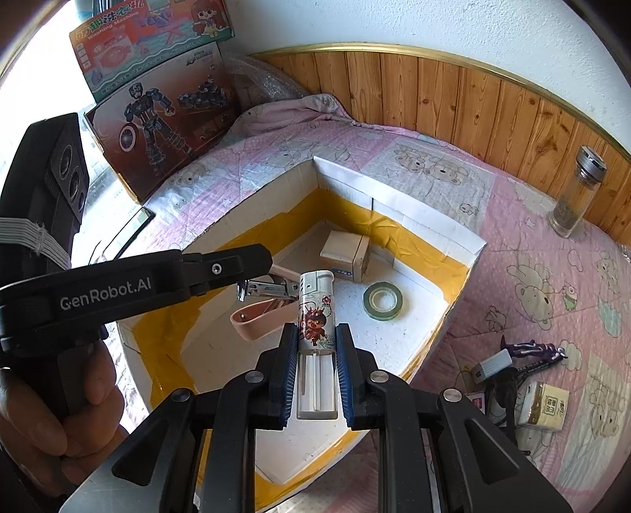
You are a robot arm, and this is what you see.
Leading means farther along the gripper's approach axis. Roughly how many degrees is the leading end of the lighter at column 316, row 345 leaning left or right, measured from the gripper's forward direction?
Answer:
0°
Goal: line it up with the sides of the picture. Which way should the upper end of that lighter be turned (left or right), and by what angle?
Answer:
0°
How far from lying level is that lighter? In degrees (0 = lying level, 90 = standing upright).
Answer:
5°
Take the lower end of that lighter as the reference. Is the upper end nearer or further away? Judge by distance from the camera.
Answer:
further away
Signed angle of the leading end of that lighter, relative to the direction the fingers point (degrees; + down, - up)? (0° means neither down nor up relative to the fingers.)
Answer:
-36
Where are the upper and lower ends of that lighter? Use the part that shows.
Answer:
column 316, row 270 and column 317, row 419
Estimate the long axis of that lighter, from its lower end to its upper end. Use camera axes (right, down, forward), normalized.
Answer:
(0.00, -0.75, 0.66)
